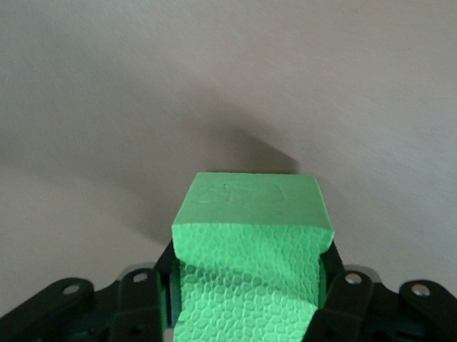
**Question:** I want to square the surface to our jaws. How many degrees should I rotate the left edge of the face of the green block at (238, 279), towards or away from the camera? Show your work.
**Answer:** Normal (right, down, forward): (-0.10, 0.25, -0.96)
Line between the fingertips: (0.99, -0.01, -0.14)
Result: turn it 2 degrees away from the camera

